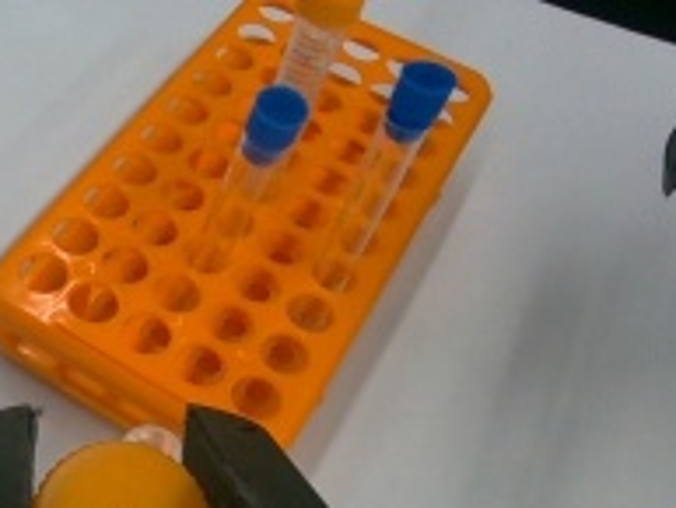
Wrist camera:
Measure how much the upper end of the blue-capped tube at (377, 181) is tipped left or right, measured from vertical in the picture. 27 deg right
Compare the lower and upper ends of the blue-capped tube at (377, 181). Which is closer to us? Upper
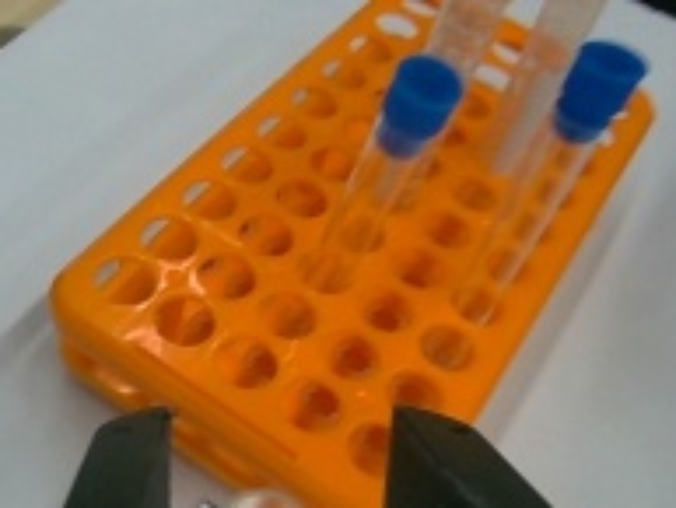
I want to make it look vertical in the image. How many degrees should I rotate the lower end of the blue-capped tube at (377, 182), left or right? Turn it 29 deg right
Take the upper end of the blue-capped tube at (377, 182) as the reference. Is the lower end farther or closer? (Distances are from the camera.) Farther
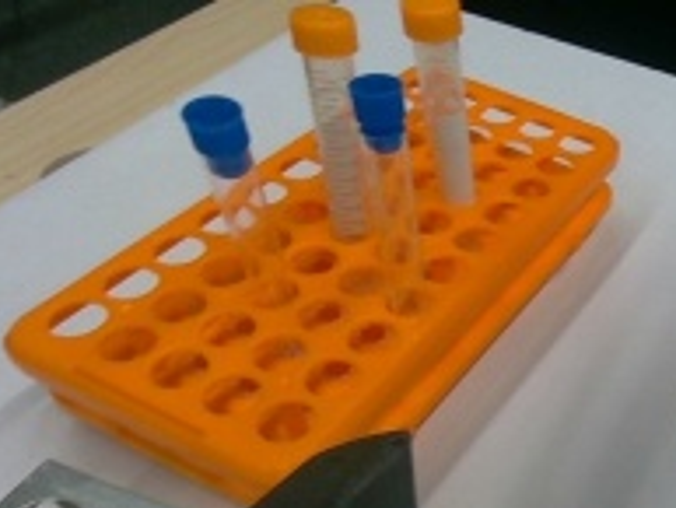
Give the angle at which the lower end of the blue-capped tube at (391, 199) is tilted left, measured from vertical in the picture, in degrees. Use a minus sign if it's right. -7
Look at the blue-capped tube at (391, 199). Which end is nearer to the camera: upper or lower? Upper
